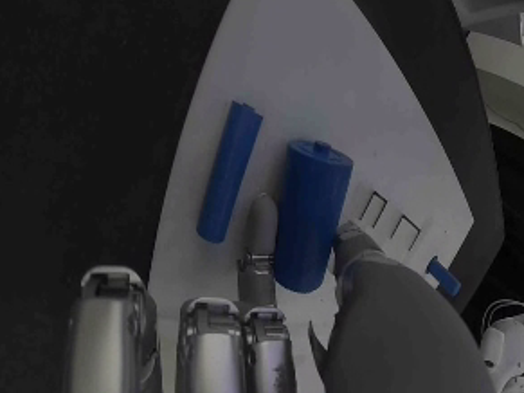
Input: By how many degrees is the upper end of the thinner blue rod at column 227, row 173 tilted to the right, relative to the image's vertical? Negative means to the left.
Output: 16
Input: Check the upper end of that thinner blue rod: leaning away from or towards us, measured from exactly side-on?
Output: towards
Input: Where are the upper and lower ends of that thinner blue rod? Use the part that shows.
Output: column 248, row 105 and column 208, row 242
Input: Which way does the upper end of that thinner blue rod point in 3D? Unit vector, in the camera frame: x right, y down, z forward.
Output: [0.37, -0.90, -0.21]
